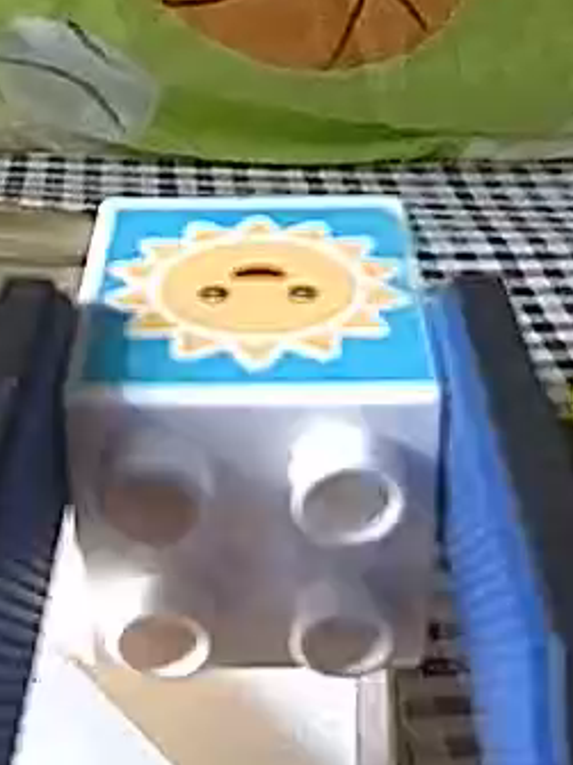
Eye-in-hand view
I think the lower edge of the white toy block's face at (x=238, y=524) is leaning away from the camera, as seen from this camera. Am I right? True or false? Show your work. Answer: Normal (right, down, forward): (-0.01, 0.51, -0.86)
Result: true
